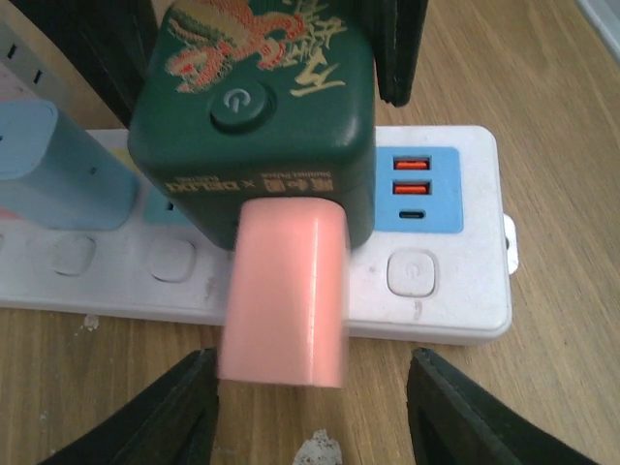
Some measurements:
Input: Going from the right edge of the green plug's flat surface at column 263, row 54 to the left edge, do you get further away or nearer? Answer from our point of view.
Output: further away
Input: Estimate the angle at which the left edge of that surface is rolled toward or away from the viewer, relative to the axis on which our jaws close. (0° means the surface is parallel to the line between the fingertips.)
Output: 7 degrees away
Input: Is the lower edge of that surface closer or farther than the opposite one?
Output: closer
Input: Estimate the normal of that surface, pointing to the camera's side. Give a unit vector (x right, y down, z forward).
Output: x=-0.13, y=-0.36, z=-0.92
